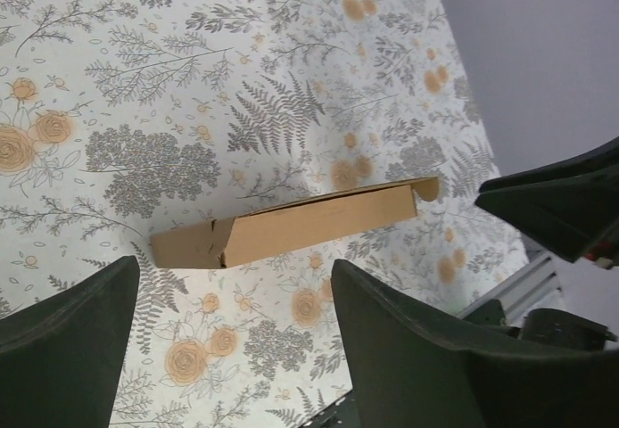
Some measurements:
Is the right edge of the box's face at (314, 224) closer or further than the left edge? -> Further
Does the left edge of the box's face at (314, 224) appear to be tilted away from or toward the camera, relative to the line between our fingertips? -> Toward the camera
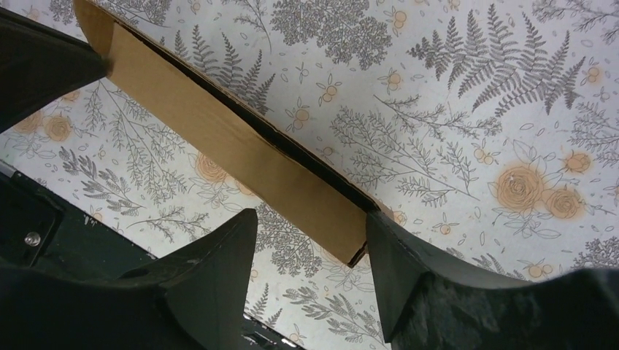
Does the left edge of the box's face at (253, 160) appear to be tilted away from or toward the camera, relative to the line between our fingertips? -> Away from the camera
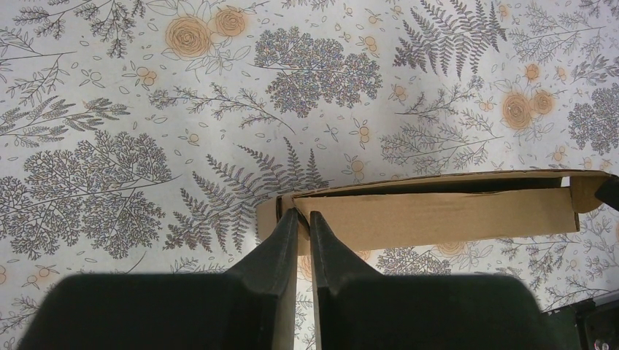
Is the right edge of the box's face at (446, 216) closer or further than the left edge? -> Further
